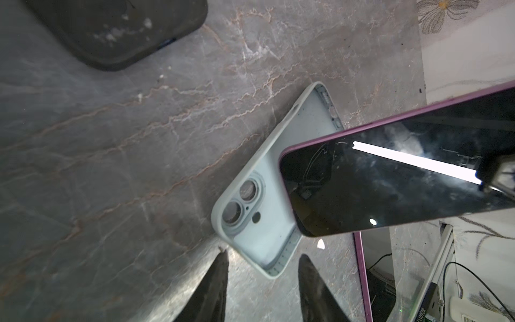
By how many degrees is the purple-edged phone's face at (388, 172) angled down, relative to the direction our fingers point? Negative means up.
-8
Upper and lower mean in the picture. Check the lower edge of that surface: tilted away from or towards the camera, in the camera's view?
Away
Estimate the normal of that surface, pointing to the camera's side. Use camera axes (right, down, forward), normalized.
(-0.23, 0.32, -0.92)
